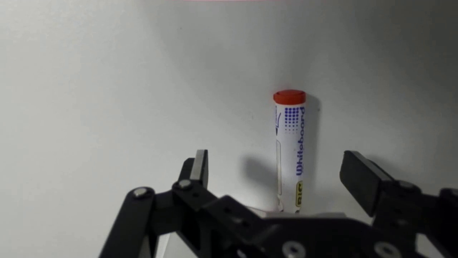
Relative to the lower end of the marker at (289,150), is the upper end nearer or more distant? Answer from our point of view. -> Nearer
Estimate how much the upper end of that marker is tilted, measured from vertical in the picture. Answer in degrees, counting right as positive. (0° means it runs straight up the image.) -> -1
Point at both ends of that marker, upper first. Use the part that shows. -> (289,89) and (290,212)
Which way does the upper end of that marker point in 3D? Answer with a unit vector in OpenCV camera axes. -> (-0.10, -0.92, -0.38)
